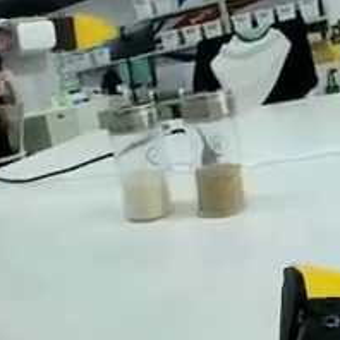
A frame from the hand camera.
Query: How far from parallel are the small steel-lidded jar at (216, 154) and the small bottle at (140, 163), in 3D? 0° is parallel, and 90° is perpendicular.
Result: 0 deg
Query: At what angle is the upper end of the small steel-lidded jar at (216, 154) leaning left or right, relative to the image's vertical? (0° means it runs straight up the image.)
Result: left by 7 deg
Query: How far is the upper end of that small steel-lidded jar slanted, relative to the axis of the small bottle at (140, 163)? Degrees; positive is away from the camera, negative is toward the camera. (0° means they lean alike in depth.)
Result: 0
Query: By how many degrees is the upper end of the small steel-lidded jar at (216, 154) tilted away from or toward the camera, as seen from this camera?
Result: toward by 14 deg
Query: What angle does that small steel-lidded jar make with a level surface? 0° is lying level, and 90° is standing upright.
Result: 89 deg
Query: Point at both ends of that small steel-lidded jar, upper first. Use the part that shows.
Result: (207, 92) and (223, 216)
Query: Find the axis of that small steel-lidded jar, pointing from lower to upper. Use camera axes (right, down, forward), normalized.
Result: [-0.15, -0.96, -0.25]
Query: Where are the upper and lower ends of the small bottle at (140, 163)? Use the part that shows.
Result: (130, 106) and (150, 220)
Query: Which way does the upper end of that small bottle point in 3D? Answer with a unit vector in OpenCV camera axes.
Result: [-0.15, -0.95, -0.25]
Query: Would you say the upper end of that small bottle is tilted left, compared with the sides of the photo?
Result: yes
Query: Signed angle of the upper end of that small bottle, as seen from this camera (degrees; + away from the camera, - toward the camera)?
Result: -13
